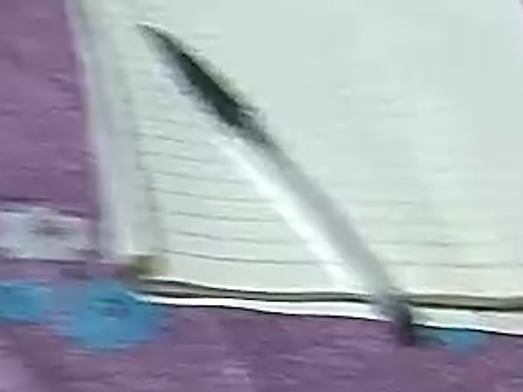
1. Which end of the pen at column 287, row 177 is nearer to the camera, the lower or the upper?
lower
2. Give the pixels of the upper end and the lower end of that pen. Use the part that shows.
column 144, row 23 and column 415, row 342
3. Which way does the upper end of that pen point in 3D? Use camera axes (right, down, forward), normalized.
[-0.58, -0.65, 0.49]
